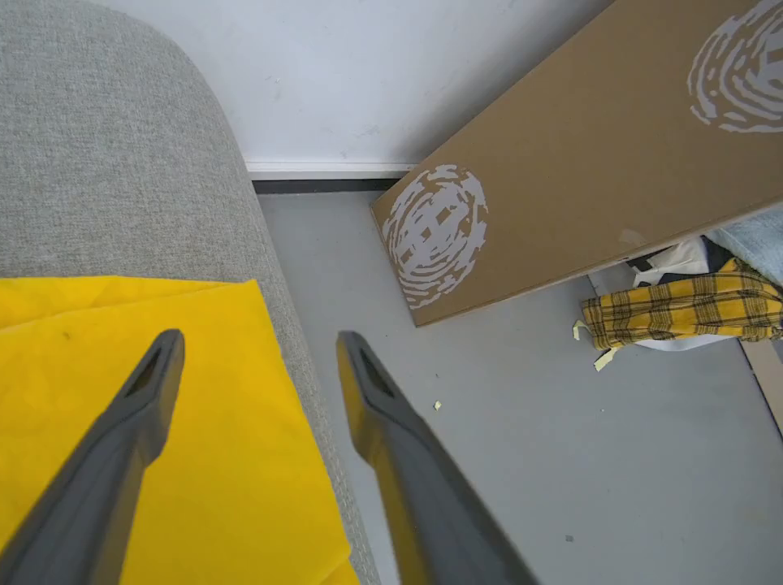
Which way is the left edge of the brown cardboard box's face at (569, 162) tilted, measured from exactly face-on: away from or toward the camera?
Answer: Away.
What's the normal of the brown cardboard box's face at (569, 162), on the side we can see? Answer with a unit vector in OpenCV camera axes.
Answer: (-0.69, 0.15, -0.71)
